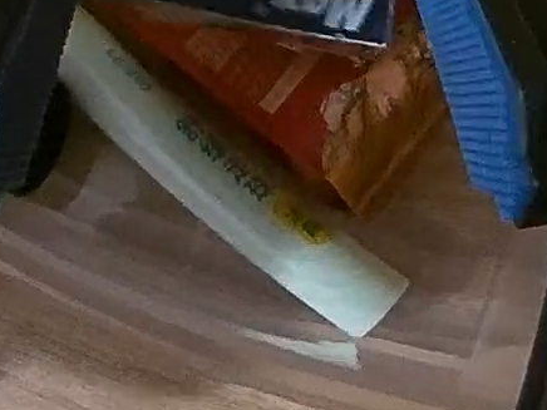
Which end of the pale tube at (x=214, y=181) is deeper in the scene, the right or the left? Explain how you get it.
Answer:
Ends: right (x=386, y=314); left (x=55, y=31)
Axis, left to right (right, down, forward): x=0.75, y=0.66, z=-0.09
Result: Left.
